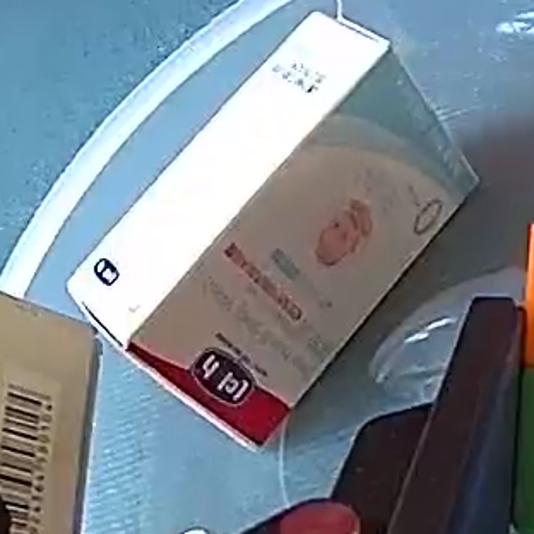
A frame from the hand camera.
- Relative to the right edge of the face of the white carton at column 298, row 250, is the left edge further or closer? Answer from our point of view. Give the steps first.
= Normal (right, down, forward): [0.54, 0.41, -0.73]
Result: closer
